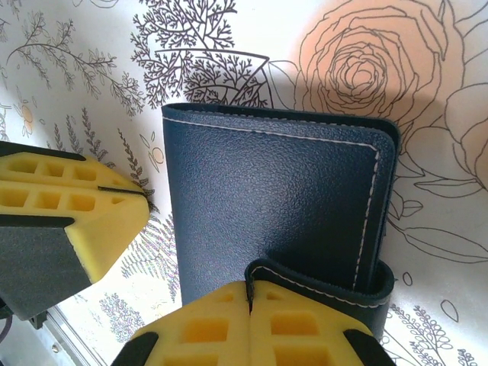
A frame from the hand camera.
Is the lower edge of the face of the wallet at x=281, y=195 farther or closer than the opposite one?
Farther.

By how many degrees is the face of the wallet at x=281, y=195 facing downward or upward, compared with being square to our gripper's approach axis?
4° up.

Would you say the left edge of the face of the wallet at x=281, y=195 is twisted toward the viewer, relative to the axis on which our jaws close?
No.

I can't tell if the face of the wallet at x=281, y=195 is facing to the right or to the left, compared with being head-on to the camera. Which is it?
Left.

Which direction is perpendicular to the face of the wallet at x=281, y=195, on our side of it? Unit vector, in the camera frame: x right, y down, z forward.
x=-0.53, y=0.32, z=-0.79

